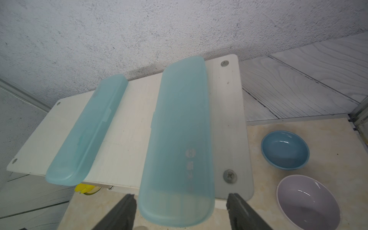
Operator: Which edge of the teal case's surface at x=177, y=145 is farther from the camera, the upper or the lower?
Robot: upper
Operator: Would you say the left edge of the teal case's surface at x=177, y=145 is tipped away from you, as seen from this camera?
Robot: yes
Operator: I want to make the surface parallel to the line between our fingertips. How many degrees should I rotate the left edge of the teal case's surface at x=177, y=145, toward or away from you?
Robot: turn it 22° toward me
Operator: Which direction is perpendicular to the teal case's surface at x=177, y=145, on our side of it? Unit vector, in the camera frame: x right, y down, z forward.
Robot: (-0.37, -0.53, -0.76)
